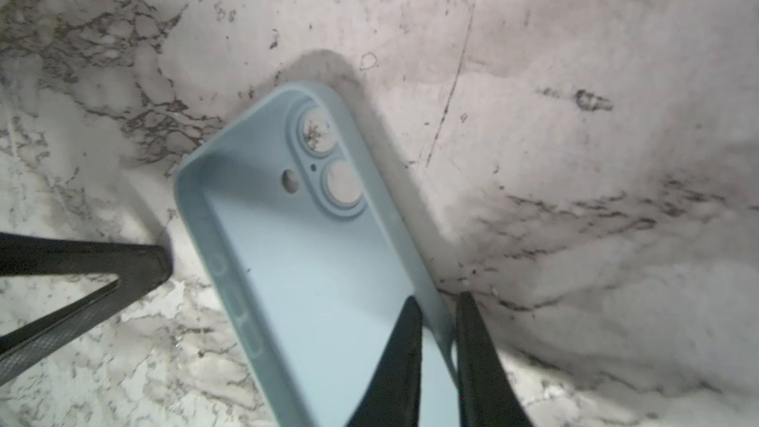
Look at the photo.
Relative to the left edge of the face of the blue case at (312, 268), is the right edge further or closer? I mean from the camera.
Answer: Closer
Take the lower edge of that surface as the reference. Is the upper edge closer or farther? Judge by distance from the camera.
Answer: Closer
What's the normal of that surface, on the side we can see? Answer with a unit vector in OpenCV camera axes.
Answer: x=-0.47, y=0.34, z=-0.82
